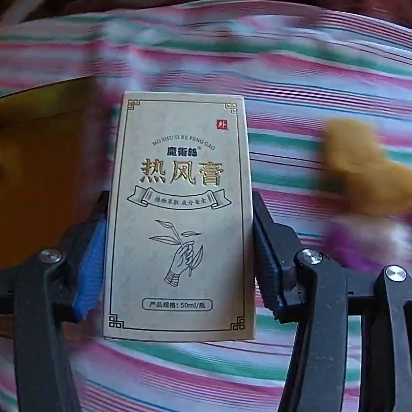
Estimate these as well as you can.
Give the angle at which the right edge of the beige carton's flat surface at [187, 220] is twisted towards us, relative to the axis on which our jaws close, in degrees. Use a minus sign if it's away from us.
0
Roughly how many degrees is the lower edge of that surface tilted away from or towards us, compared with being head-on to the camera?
11° towards us.
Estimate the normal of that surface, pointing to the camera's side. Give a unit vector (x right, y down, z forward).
(0.09, -0.23, -0.97)
